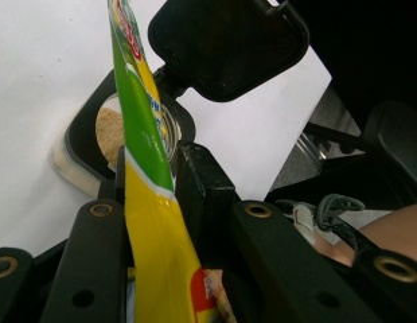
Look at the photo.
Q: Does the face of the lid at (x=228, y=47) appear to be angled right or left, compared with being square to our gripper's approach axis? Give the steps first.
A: Normal (right, down, forward): [-0.31, 0.73, -0.61]
Fingers: [-0.24, -0.30, 0.92]
Result: left
